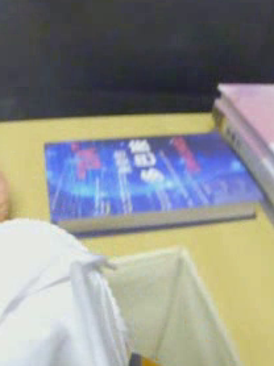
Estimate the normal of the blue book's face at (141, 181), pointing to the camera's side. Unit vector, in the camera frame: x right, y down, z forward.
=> [0.08, -0.77, -0.63]
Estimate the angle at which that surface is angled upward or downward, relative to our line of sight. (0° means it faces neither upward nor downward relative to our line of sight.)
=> 51 degrees up
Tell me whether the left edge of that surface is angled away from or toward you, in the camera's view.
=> toward
